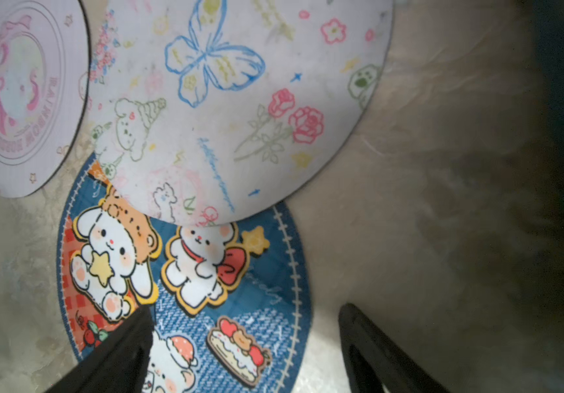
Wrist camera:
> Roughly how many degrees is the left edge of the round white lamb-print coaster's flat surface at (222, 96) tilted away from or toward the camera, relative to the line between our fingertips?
19 deg away
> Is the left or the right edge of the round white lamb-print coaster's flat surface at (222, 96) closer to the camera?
right
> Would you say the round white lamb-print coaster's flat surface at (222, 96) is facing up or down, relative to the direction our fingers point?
up
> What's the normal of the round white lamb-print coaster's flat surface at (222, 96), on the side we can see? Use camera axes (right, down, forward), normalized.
(-0.18, 0.00, -0.98)
